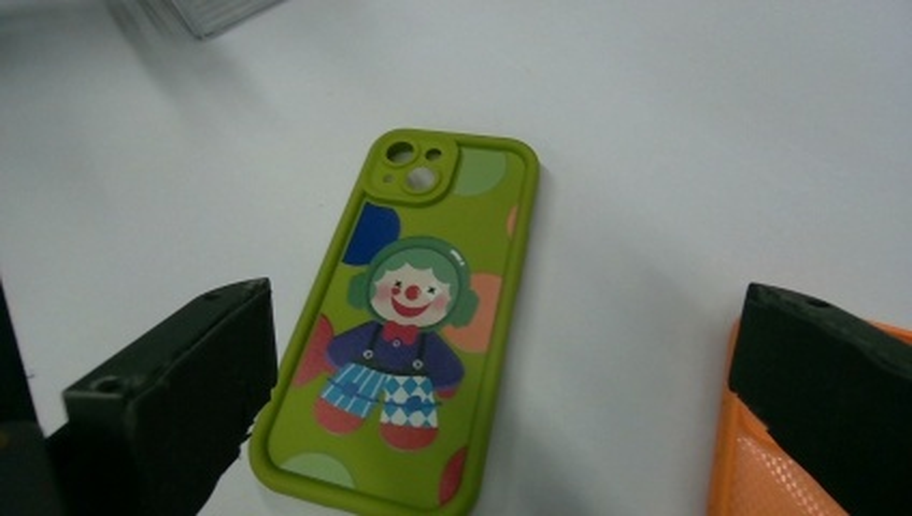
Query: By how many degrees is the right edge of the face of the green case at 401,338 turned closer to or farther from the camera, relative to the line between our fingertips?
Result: 7° closer
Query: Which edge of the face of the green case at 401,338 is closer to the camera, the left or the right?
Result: right
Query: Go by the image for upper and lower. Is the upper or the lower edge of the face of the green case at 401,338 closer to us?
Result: lower
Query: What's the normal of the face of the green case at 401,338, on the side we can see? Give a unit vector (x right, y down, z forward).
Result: [-0.12, -0.49, -0.86]
